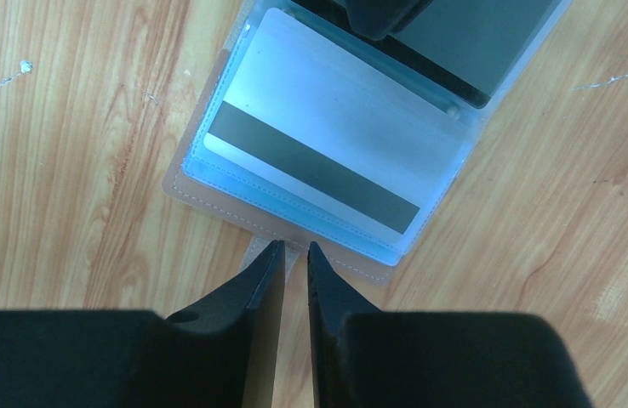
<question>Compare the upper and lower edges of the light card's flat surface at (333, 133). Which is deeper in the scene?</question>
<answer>The lower edge.</answer>
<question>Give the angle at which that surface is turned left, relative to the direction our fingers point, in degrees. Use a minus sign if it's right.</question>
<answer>-3</answer>
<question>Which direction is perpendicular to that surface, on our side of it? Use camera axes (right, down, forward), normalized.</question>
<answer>(0.06, 0.33, -0.94)</answer>
